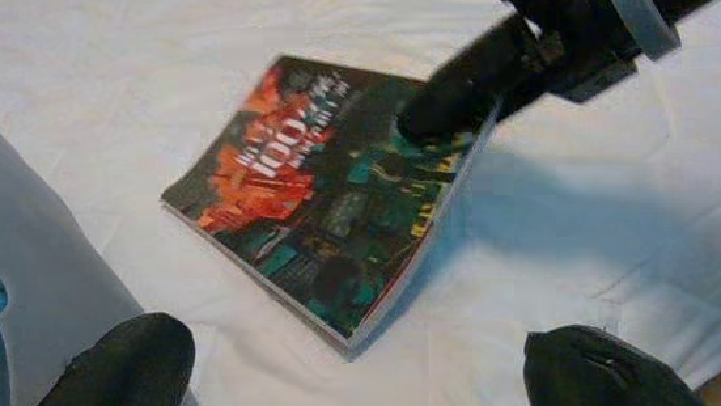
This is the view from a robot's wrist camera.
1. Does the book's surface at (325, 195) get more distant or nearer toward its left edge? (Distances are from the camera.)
more distant
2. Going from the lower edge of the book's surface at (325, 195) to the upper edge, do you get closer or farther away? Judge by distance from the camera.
farther away
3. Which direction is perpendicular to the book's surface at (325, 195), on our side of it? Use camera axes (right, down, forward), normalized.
[-0.50, -0.44, -0.74]
